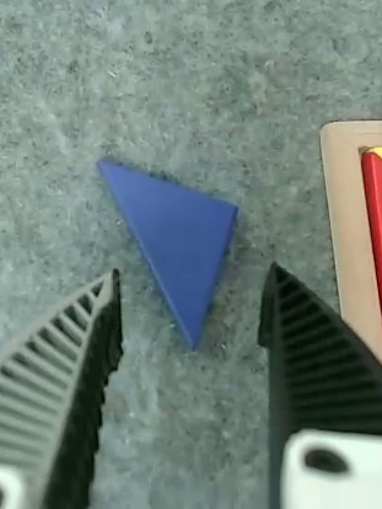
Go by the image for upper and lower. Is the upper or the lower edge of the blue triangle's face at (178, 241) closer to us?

the lower edge

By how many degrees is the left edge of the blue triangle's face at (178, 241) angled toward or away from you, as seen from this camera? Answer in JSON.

{"direction": "toward", "degrees": 6}

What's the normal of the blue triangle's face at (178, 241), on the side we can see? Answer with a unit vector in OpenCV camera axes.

[0.13, -0.14, -0.98]

